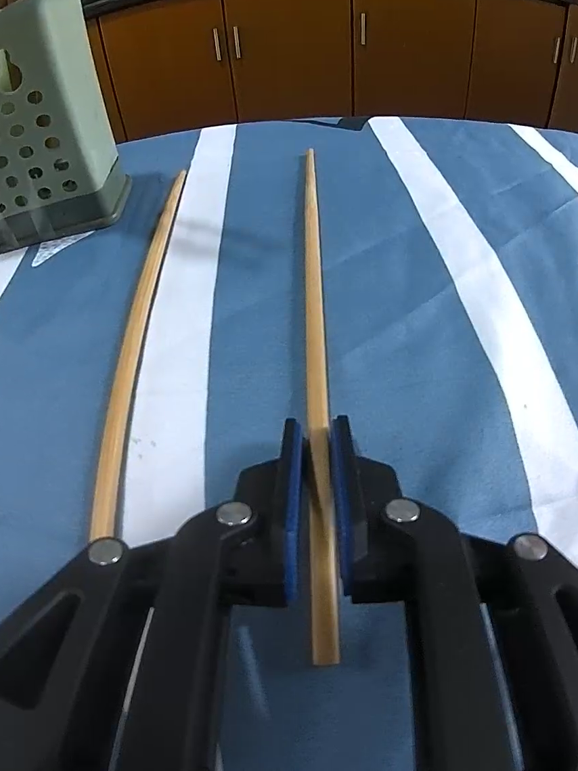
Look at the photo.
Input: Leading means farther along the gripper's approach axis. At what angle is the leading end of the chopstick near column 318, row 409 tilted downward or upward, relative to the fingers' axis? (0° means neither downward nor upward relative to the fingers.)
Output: 35° up.
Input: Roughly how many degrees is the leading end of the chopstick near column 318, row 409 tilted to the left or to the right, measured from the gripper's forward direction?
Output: 2° left.
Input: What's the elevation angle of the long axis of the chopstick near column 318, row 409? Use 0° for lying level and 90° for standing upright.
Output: 0°.
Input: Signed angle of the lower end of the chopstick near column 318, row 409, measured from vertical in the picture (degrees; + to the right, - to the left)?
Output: 2
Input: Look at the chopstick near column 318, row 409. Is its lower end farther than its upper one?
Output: No.
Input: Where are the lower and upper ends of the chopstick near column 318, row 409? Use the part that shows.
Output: column 327, row 665 and column 308, row 149
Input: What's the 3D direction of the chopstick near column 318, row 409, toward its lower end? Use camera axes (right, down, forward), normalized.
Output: [-0.01, 0.84, -0.54]
